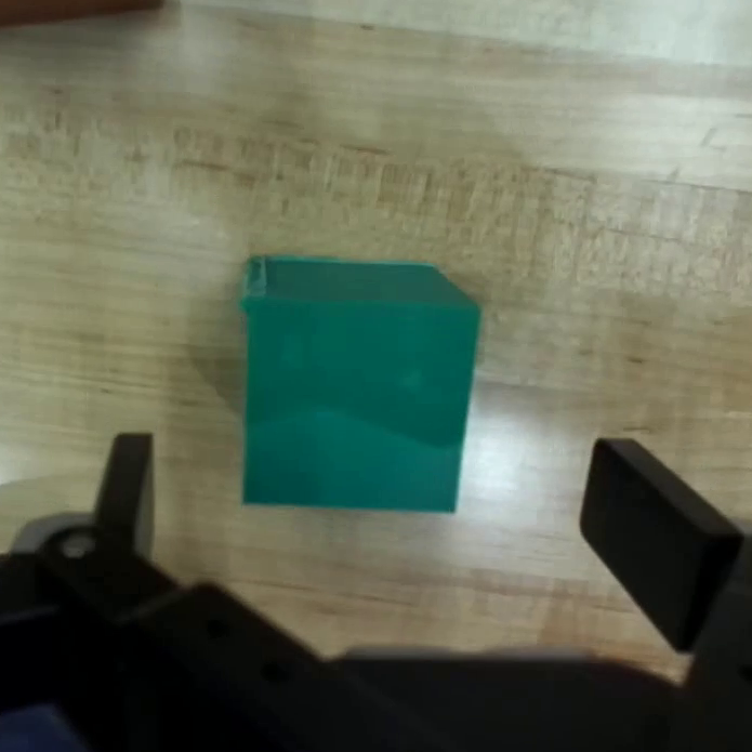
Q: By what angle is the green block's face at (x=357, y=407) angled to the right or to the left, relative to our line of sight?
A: 7 deg to the right
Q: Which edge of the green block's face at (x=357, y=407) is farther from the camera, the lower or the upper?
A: The lower edge
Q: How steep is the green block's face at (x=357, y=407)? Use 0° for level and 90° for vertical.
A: 1 deg
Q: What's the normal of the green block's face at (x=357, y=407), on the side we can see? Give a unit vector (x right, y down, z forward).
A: (0.14, 0.27, -0.95)
